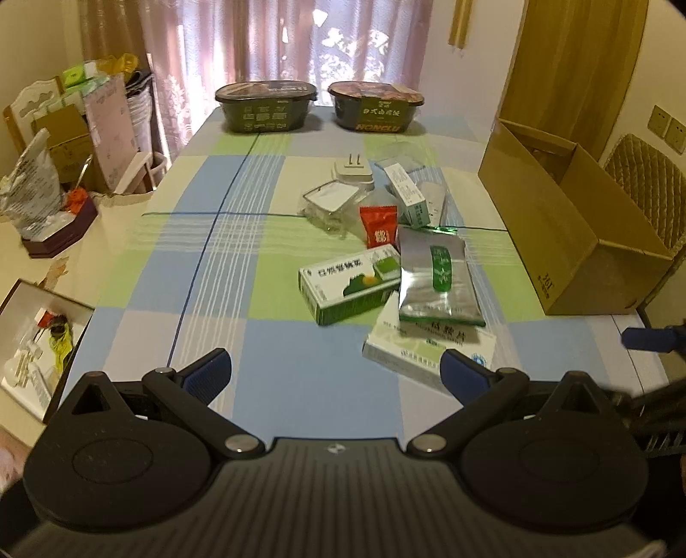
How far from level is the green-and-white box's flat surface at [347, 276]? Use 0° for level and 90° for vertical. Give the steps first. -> Normal (right, down, forward): [0.08, -0.66, -0.75]
Up: [0.09, -0.64, -0.76]
Result: 1 degree
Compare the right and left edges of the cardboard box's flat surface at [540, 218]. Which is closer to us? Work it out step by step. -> Normal (right, down, forward): [-1.00, -0.04, -0.03]
Result: right
